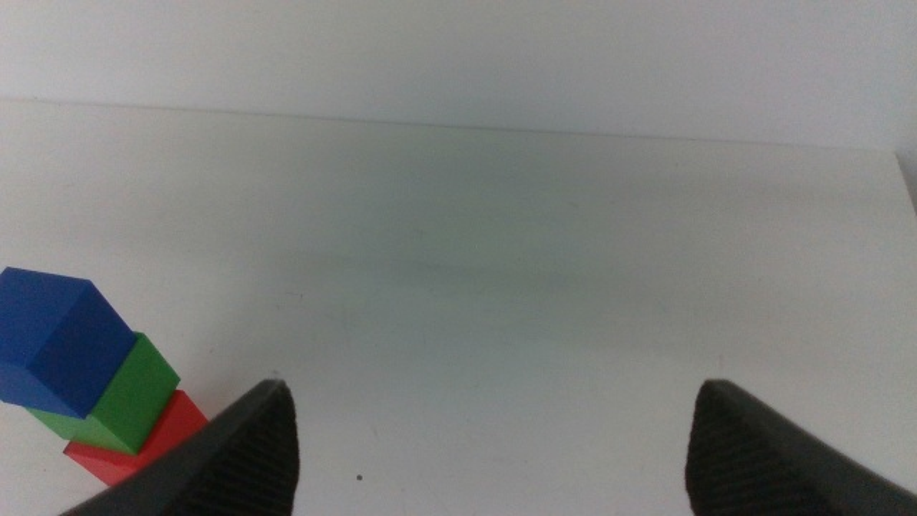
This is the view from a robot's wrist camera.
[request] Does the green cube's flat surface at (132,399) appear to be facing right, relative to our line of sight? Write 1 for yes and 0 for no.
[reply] 1
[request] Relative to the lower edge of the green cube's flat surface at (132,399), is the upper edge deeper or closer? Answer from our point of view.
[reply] Closer.
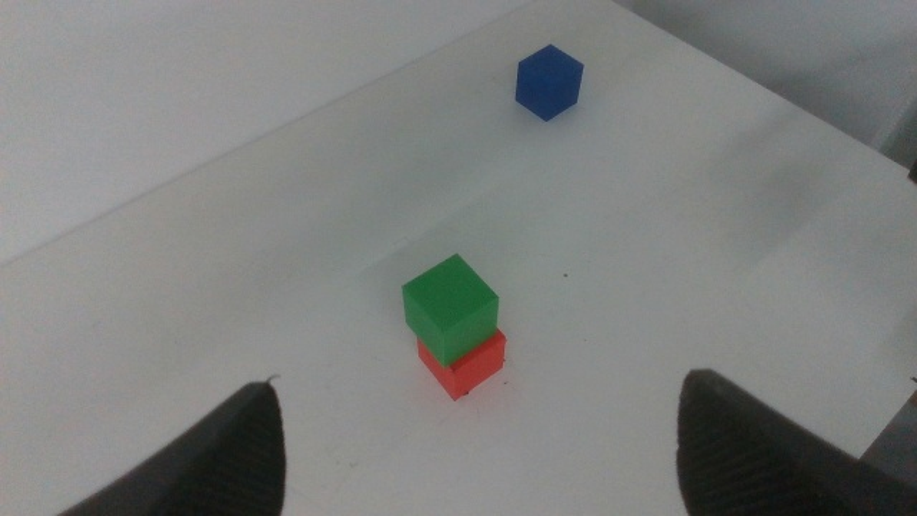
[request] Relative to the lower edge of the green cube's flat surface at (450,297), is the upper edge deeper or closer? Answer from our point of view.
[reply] Deeper.
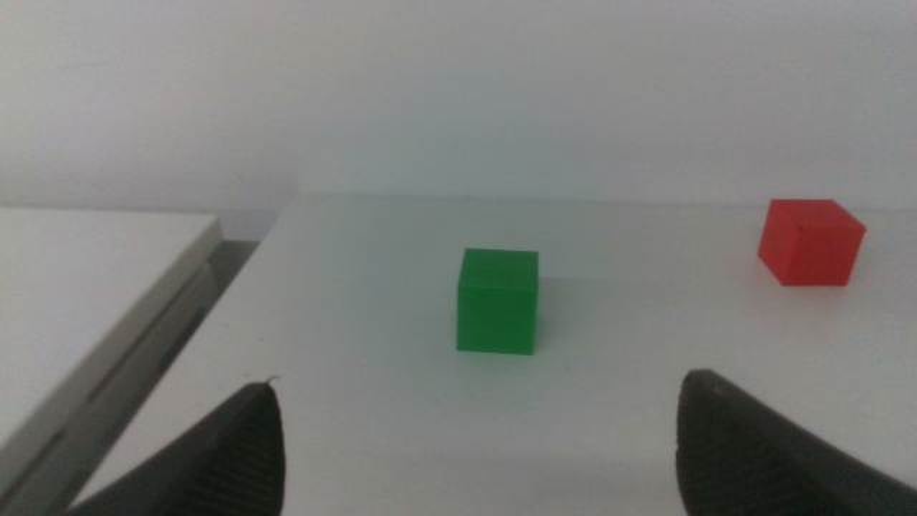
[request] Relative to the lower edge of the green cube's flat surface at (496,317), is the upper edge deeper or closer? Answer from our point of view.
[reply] Closer.
